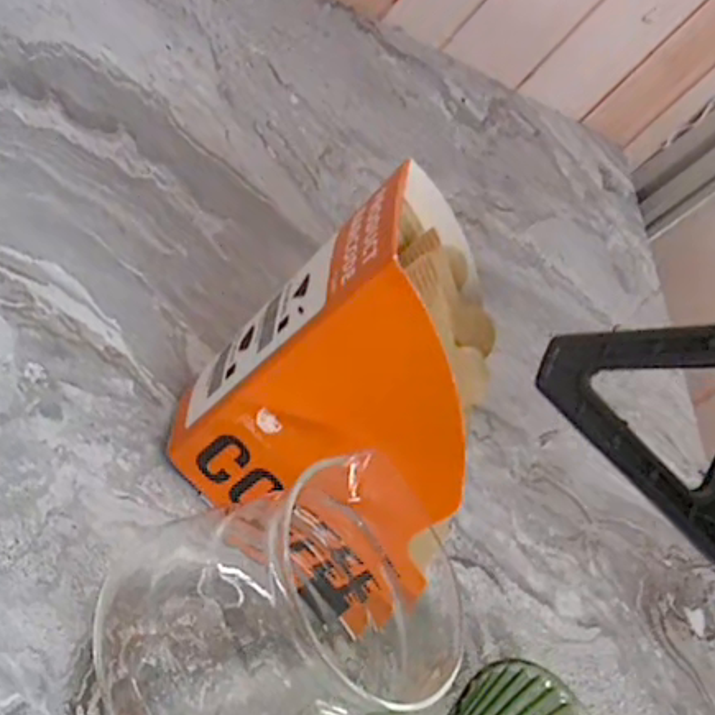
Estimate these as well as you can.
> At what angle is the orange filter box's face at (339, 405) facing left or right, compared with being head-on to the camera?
left by 15 degrees
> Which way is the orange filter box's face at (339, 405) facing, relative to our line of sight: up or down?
down
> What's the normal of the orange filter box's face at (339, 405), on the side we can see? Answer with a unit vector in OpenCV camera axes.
(-0.20, 0.51, -0.84)
